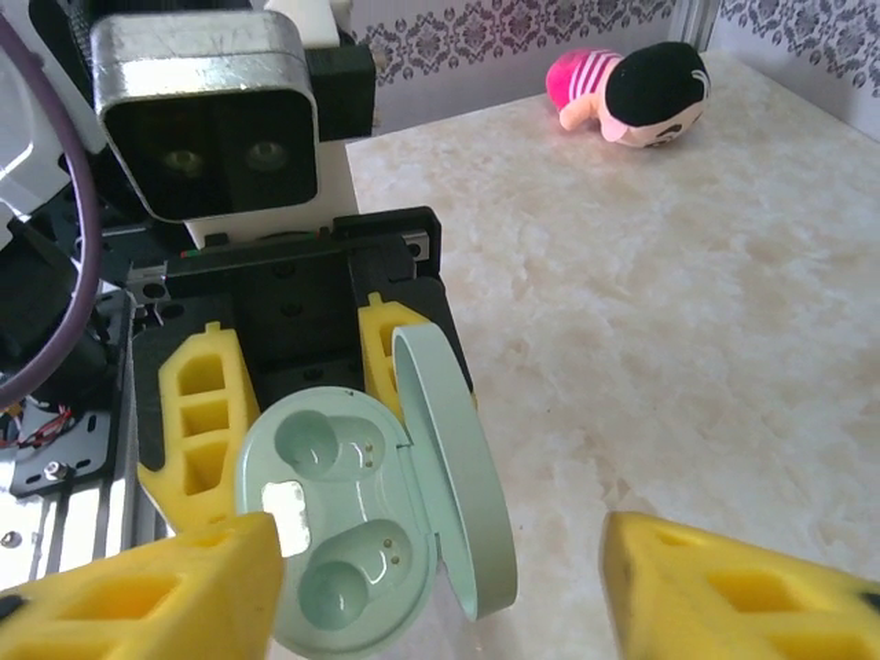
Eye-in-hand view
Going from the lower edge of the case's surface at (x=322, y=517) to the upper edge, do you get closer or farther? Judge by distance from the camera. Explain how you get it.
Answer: Normal (right, down, forward): [0.13, -0.51, -0.85]
Result: Farther
